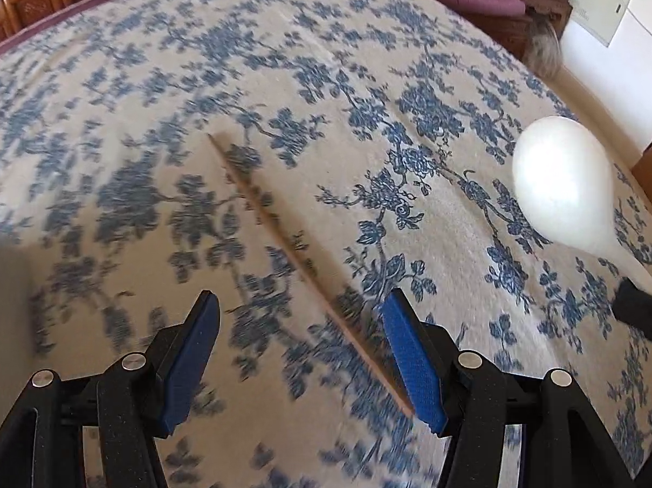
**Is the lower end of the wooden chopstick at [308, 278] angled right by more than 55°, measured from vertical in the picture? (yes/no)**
no

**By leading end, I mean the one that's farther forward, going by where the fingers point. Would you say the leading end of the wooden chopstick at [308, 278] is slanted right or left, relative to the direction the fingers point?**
left

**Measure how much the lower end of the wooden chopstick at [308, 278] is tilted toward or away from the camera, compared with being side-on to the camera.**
toward the camera by 22°

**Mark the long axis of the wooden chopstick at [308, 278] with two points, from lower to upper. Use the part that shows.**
[414, 415] and [207, 135]

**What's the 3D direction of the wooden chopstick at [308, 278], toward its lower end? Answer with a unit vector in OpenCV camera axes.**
x=0.59, y=0.74, z=-0.32

